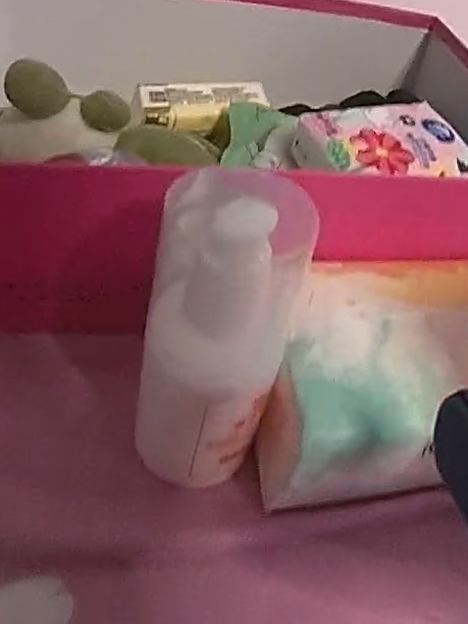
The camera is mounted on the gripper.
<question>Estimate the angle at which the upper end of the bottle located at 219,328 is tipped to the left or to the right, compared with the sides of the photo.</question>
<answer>Right by 12 degrees.</answer>
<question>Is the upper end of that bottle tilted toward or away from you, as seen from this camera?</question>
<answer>Toward.</answer>
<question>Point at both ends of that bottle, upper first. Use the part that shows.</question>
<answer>252,170 and 183,486</answer>
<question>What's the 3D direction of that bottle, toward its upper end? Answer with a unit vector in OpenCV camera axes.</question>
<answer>(0.19, -0.83, -0.52)</answer>
